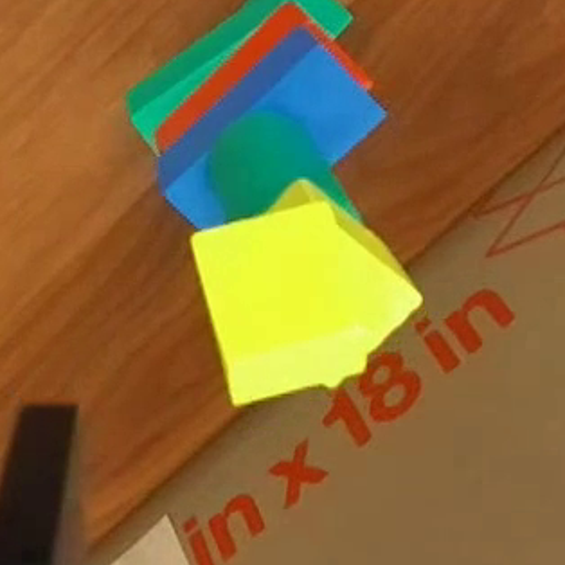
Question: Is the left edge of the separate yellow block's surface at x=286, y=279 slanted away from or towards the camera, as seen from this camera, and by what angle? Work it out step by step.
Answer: Normal (right, down, forward): (0.05, -0.11, -0.99)
Result: Towards the camera by 3°

